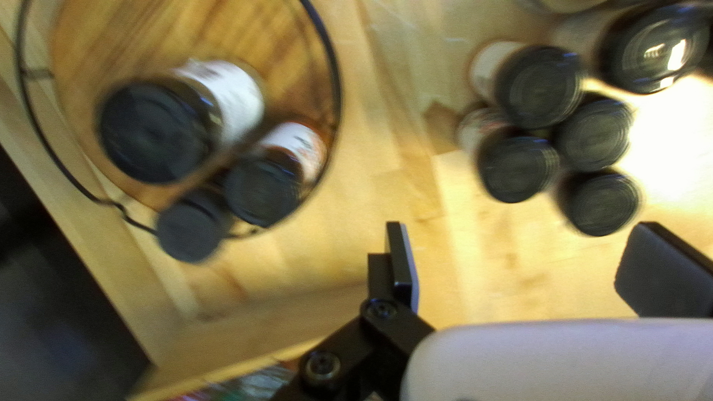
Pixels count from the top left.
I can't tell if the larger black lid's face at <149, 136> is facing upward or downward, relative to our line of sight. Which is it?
Down
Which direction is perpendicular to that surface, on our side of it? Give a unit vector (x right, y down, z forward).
[-0.04, 0.40, -0.92]
